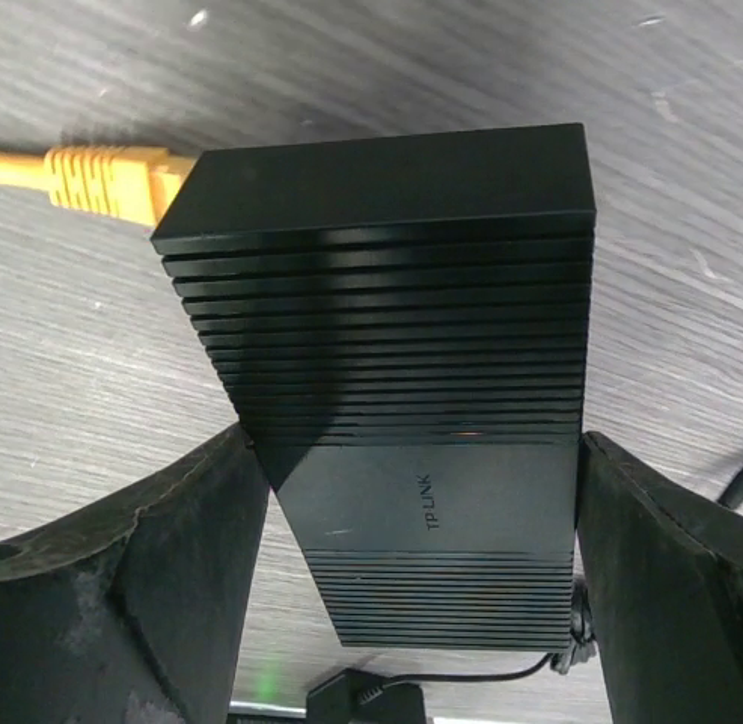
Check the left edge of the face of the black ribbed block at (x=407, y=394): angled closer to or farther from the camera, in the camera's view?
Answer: farther
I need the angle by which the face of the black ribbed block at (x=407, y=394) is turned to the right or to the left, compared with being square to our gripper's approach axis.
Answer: 4 deg left
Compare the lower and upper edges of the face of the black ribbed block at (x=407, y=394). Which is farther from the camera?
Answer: lower
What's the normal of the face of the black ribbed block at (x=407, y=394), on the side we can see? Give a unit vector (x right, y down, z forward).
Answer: x=-0.14, y=0.70, z=-0.70
